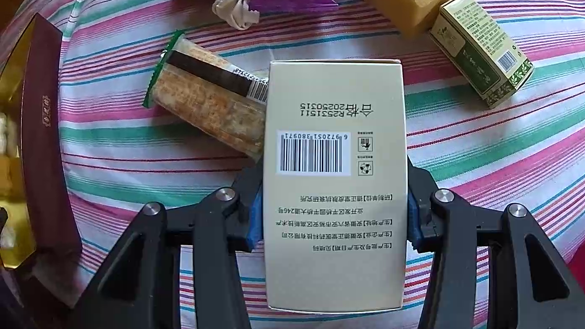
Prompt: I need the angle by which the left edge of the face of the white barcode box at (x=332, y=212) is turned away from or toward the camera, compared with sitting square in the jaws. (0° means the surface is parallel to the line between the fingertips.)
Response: 0°

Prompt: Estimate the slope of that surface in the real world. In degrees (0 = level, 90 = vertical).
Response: 2°

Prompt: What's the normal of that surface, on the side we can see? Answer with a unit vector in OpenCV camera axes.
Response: (-0.16, -0.01, -0.99)

